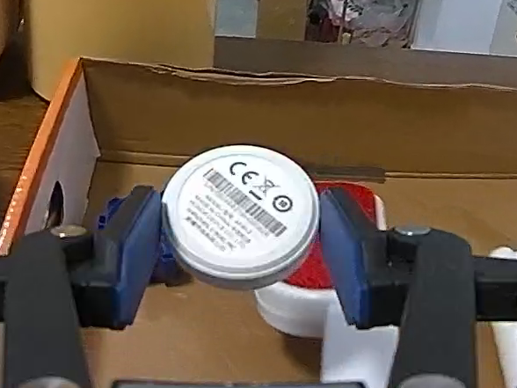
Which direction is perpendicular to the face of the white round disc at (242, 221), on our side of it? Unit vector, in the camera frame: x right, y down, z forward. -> [0.02, -0.52, -0.85]
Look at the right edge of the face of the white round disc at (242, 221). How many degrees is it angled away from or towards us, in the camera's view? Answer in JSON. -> {"direction": "none", "degrees": 0}
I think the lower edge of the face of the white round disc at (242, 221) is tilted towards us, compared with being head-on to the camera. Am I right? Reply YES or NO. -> YES
